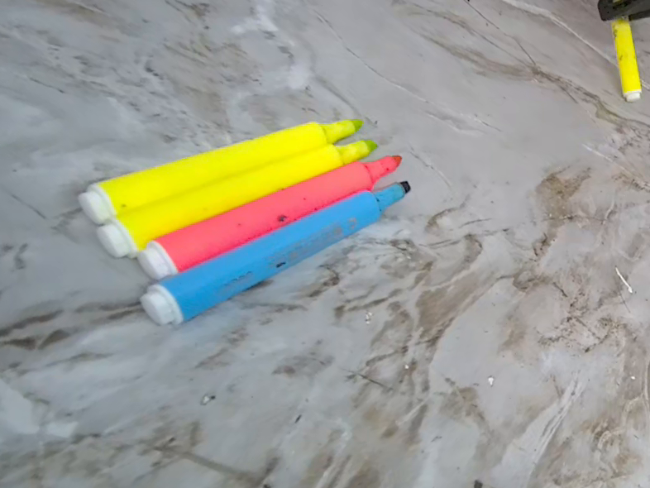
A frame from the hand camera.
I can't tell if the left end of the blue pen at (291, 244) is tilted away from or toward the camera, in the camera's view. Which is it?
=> toward
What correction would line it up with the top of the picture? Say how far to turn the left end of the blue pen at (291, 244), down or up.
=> turn it 26° up
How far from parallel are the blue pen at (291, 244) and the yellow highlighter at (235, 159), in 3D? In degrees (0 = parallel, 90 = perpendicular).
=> 2°
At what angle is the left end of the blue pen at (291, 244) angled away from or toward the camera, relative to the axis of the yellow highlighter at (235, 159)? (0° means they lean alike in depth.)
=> 1° toward
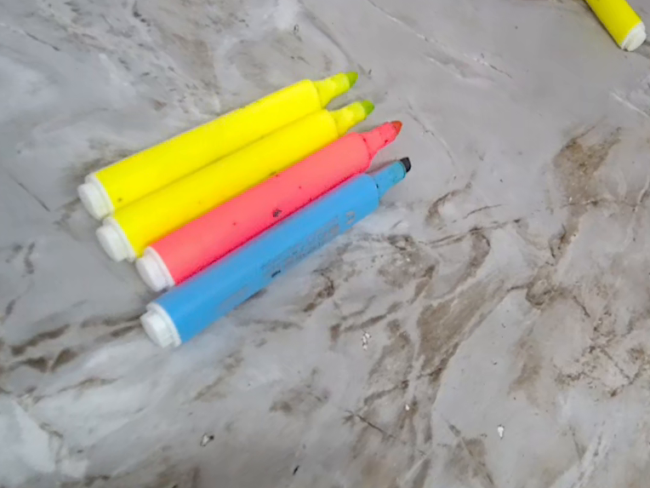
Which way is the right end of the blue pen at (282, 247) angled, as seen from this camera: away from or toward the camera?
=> away
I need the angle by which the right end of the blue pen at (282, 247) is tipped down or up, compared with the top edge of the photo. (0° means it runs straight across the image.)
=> 34° up
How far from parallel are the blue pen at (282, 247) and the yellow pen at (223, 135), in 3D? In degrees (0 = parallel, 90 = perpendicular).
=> 2°
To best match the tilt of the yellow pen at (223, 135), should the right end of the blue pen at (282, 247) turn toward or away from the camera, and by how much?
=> 0°
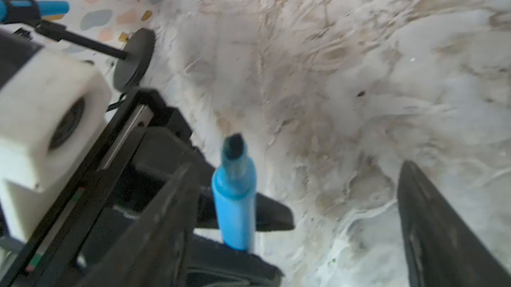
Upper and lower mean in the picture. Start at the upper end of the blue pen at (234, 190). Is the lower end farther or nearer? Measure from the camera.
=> farther
